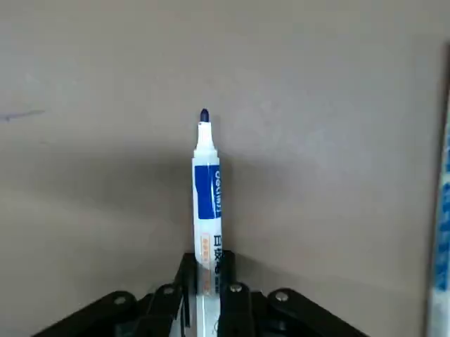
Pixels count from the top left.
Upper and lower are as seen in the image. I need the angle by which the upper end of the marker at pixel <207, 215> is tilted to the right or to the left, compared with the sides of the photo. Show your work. Ends: upper <205, 109>; lower <209, 336>
Result: 1 deg left
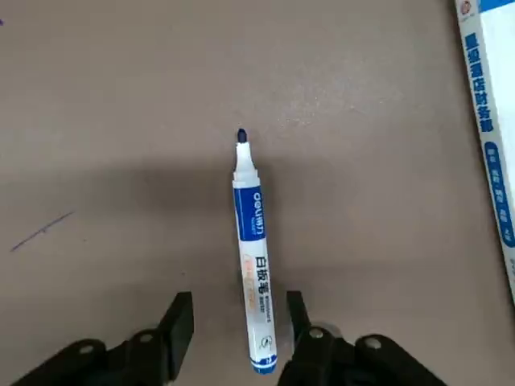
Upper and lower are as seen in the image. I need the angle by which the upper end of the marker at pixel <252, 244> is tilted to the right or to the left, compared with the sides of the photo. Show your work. Ends: upper <241, 128>; lower <265, 374>
Result: 6 deg left
